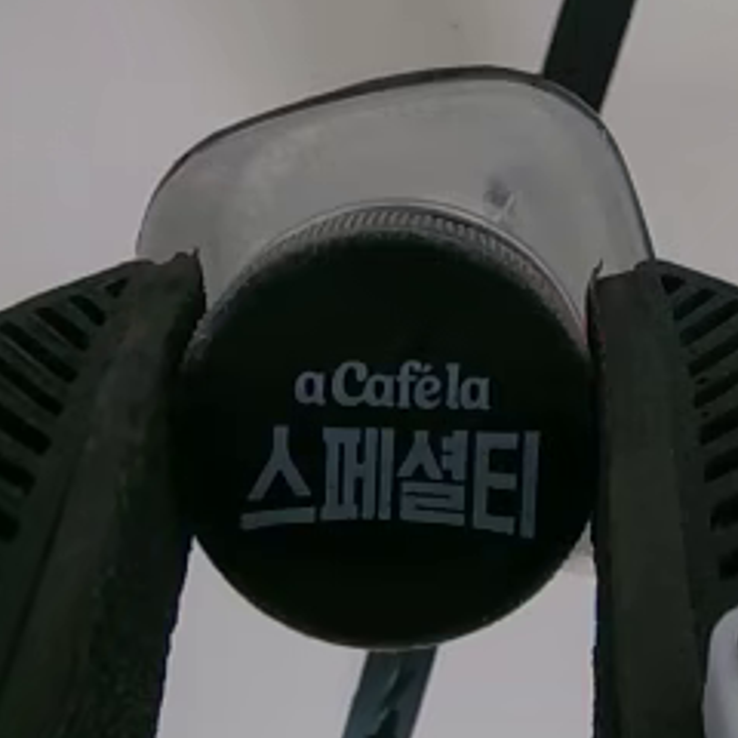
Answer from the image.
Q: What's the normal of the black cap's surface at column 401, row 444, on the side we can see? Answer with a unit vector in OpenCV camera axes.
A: [-0.13, 0.19, -0.97]
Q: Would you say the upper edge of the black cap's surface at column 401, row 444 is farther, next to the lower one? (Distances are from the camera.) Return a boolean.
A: false
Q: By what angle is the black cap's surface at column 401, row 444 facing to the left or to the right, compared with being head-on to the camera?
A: 6° to the left
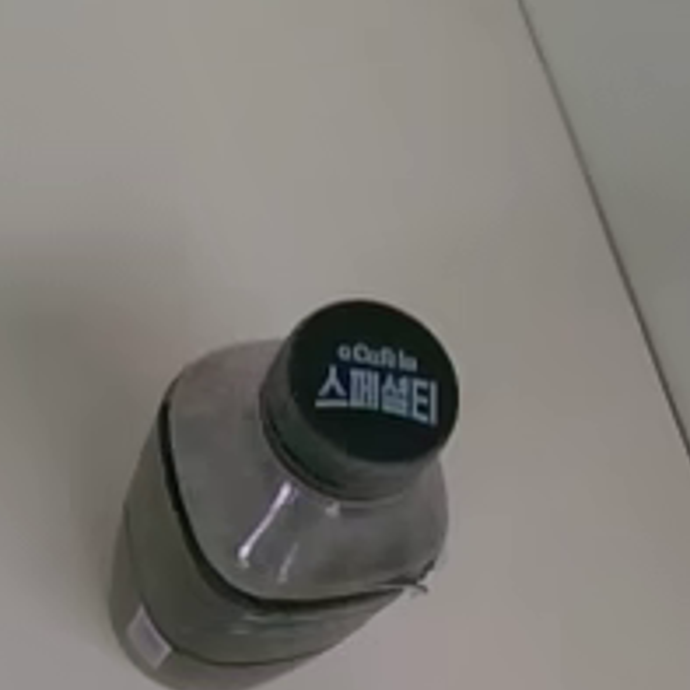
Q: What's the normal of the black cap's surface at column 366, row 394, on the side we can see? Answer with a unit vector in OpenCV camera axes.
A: [0.31, -0.43, -0.85]
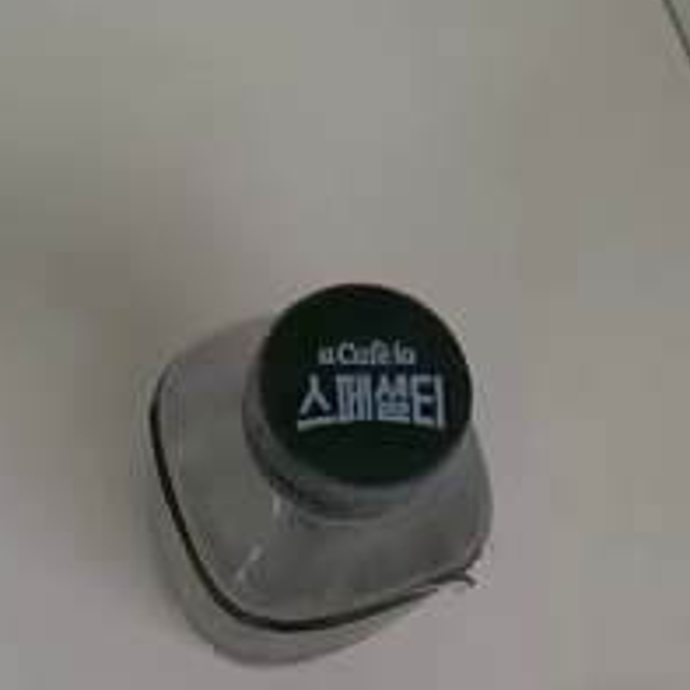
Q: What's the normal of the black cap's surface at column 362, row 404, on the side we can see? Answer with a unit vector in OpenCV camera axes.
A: [0.16, -0.33, -0.93]
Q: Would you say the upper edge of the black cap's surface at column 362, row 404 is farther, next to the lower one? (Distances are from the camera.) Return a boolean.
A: true
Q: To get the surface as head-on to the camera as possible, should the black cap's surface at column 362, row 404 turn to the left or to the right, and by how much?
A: turn it 10° to the left
